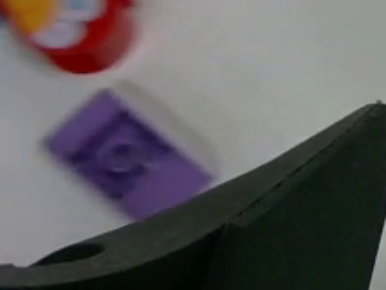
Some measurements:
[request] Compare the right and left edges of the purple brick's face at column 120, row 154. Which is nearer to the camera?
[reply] right
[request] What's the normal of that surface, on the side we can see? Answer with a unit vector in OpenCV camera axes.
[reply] x=-0.17, y=-0.16, z=-0.97
